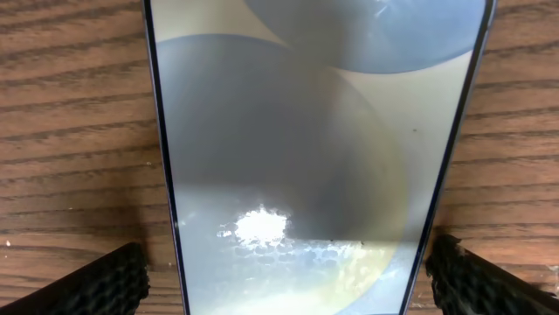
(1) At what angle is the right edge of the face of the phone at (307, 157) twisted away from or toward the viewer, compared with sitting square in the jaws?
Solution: Toward the viewer by 2 degrees.
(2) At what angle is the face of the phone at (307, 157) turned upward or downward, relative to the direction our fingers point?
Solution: Upward by 4 degrees.
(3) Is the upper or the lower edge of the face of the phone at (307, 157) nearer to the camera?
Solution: The upper edge.
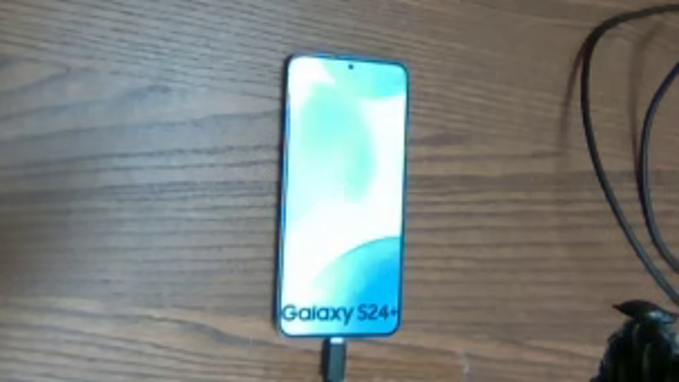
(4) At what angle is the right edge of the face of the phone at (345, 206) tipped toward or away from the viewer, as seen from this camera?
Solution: Away from the viewer by 25 degrees.
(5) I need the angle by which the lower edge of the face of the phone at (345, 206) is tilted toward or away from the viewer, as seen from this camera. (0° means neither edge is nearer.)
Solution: Away from the viewer by 5 degrees.
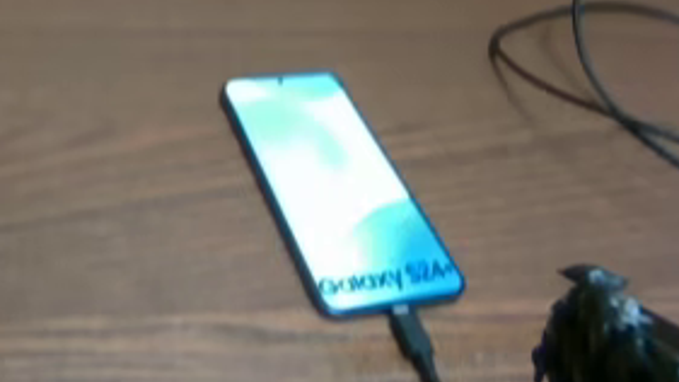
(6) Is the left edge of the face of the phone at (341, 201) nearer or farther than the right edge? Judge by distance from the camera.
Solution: Nearer.
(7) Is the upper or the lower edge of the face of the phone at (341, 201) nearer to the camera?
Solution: The lower edge.
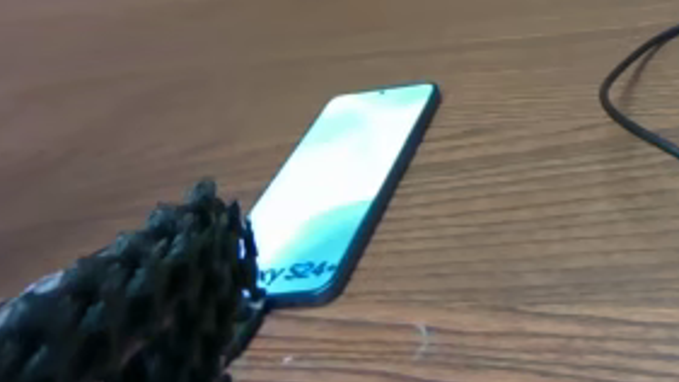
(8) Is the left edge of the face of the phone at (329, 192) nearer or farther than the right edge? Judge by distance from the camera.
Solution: Farther.
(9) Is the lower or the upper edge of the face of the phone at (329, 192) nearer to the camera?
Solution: The lower edge.
